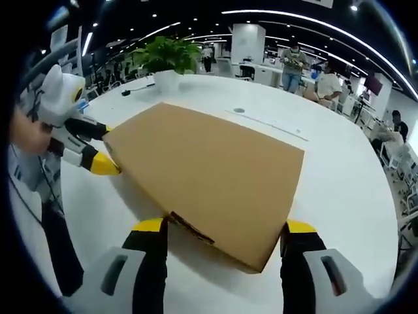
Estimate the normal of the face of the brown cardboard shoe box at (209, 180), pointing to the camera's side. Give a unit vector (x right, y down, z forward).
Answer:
(-0.07, -0.70, -0.71)
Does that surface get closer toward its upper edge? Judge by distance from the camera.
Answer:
no
